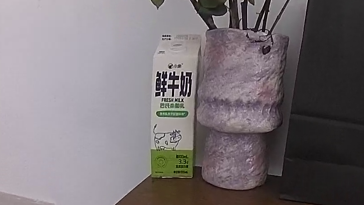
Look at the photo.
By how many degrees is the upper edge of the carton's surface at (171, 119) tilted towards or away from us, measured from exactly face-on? 11 degrees towards us.
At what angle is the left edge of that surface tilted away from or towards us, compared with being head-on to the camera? 10 degrees away from us.
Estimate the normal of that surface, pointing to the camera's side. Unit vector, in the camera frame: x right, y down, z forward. (-0.14, 0.13, -0.98)
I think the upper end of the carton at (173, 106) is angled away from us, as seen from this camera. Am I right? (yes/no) No.
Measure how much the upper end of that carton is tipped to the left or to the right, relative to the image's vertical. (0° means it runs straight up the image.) 1 degree to the right.
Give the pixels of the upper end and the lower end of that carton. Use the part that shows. (176, 33) and (174, 179)
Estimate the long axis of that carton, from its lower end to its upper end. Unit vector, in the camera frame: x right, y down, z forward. (0.00, -0.99, -0.13)
